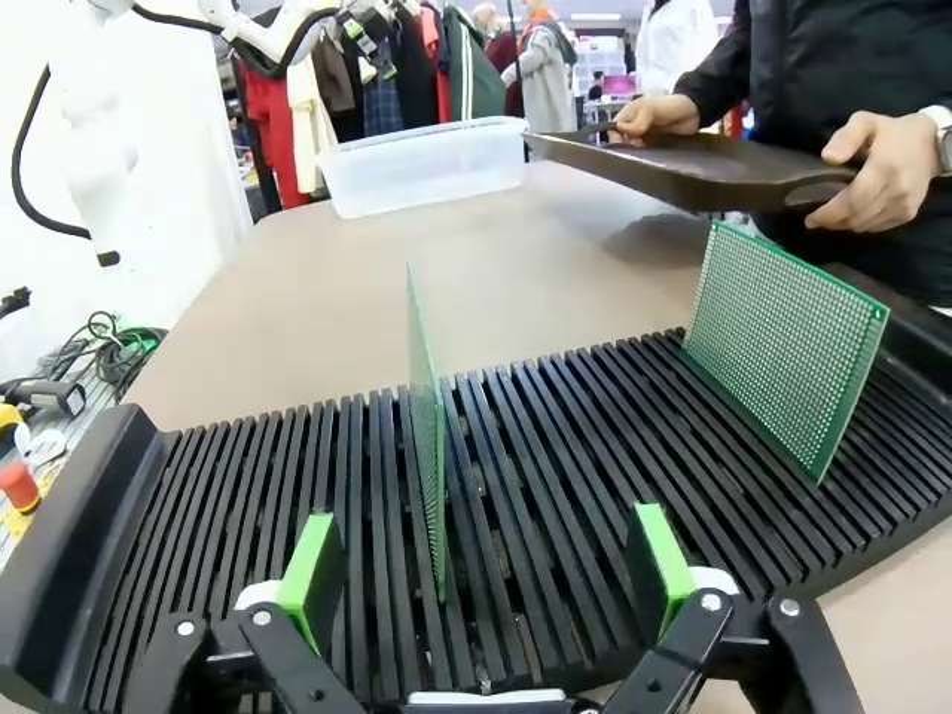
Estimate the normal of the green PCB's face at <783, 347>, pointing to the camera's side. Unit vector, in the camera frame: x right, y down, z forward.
x=-0.98, y=0.01, z=-0.19
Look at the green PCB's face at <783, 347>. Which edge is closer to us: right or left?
the right edge
